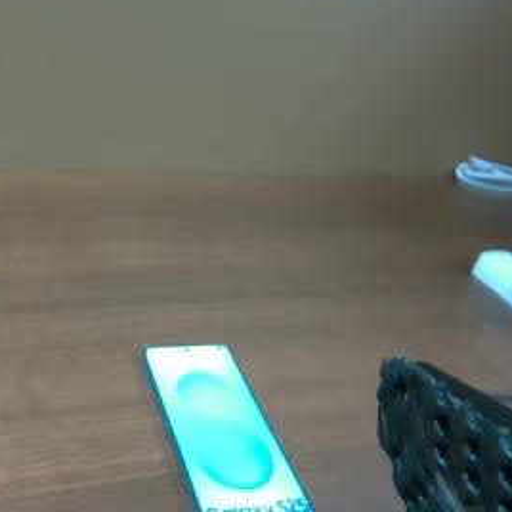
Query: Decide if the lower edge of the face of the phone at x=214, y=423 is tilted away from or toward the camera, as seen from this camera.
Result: toward
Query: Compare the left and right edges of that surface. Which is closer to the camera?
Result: left
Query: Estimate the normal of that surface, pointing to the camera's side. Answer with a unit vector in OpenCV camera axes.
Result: x=0.25, y=-0.81, z=-0.53
